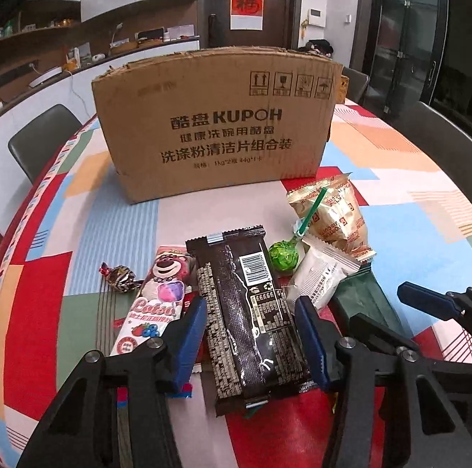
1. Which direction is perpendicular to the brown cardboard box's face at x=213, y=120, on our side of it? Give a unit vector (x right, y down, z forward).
[0.19, 0.77, -0.60]
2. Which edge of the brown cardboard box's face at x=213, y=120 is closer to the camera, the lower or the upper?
The upper edge
